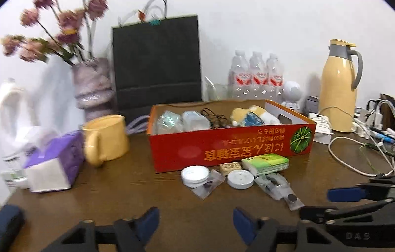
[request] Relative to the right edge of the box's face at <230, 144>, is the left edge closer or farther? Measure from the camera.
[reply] closer
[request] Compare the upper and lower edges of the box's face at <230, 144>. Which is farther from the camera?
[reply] the lower edge
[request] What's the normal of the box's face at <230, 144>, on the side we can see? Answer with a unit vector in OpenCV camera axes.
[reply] [0.17, 0.35, -0.92]
